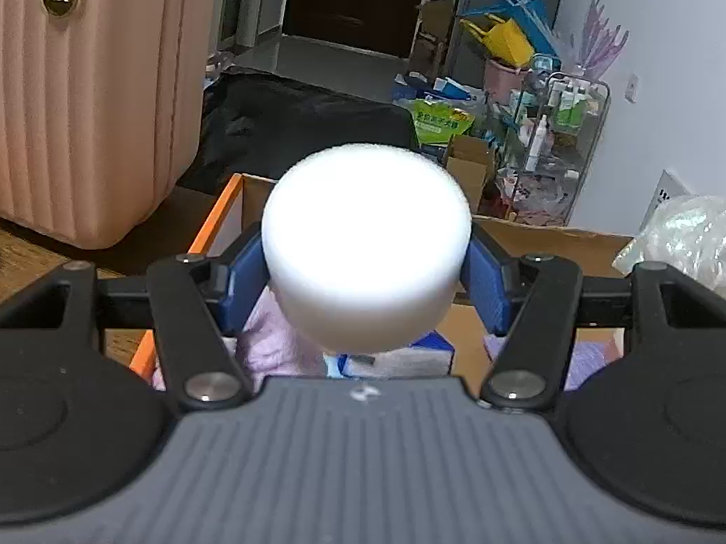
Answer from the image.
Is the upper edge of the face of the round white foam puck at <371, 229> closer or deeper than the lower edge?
deeper
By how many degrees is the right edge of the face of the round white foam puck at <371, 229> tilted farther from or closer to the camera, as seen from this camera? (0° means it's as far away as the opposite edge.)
2° farther from the camera
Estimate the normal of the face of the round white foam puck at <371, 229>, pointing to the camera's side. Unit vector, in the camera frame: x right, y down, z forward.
(0.02, -0.48, -0.87)
